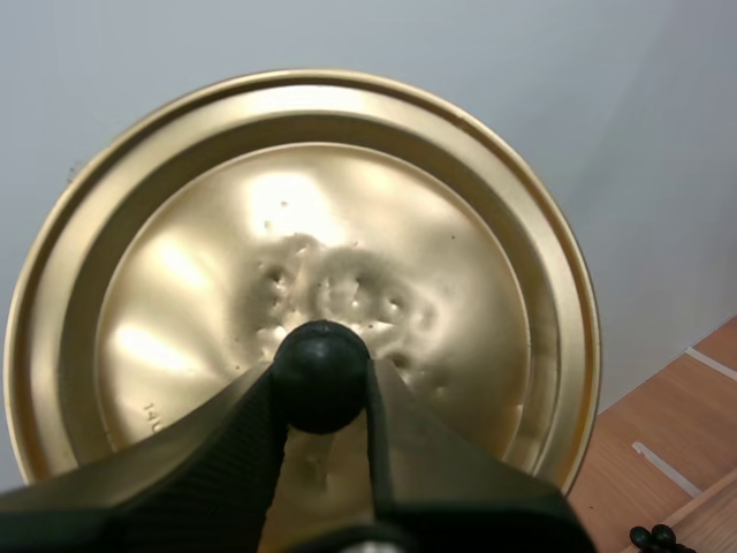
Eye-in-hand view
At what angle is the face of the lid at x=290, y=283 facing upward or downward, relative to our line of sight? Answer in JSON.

{"direction": "up", "degrees": 5}

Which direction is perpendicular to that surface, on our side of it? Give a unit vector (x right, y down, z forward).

(0.06, -0.10, -0.99)

